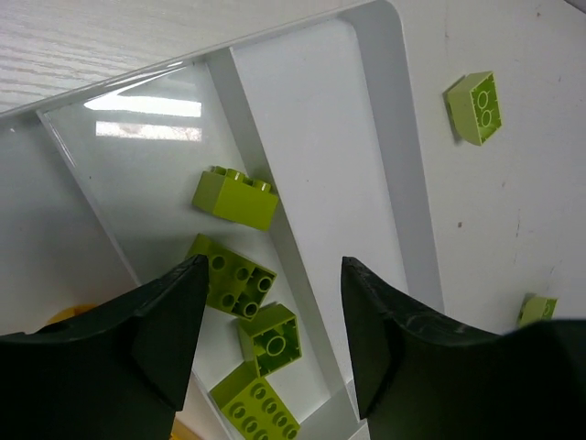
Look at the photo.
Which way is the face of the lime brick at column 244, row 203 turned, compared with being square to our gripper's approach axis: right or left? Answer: right
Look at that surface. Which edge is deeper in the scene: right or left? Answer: the right edge
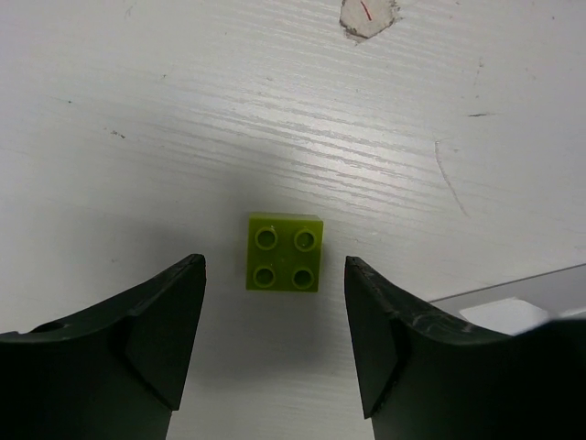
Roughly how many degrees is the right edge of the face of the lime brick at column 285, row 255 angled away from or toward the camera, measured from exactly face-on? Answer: 1 deg away from the camera
